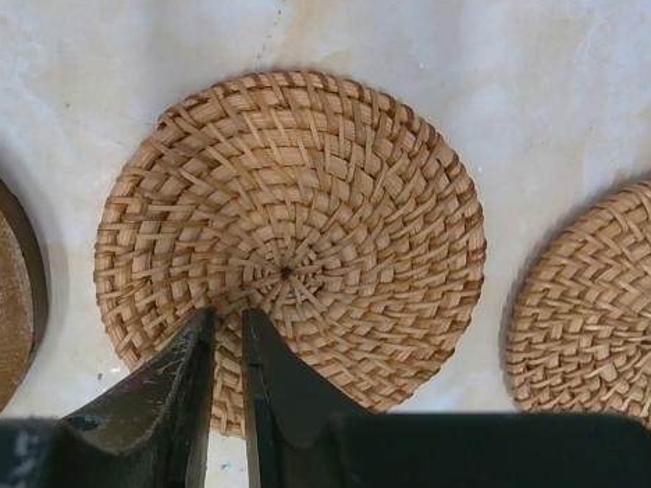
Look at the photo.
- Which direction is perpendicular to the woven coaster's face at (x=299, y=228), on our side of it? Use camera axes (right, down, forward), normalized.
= [0.20, 0.28, -0.94]
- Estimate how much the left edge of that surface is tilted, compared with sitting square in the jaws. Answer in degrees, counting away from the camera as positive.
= -2
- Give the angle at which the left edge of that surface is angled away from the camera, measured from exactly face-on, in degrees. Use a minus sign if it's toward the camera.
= -9
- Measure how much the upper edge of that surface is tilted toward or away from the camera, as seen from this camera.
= Toward the camera by 15 deg.
